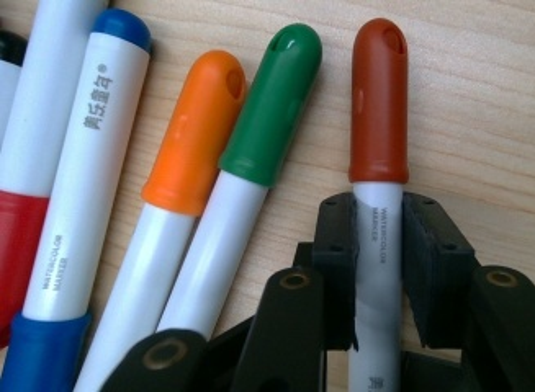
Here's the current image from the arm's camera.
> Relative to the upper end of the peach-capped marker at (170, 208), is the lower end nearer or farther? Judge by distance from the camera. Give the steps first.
Ends: lower (103, 391); upper (228, 53)
Axis, upper to lower (right, down, forward): x=-0.34, y=0.94, z=0.09
Result: Farther
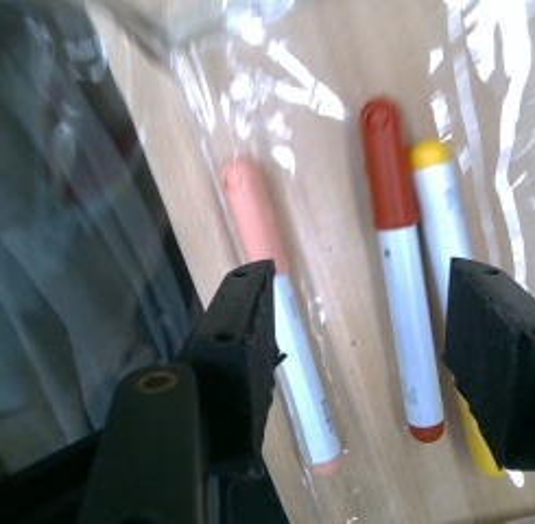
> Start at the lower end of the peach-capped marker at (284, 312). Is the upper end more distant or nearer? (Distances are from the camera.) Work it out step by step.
Ends: upper (243, 157); lower (329, 474)
Axis, lower to upper (right, down, forward): x=-0.26, y=-0.95, z=-0.15
Result: Nearer
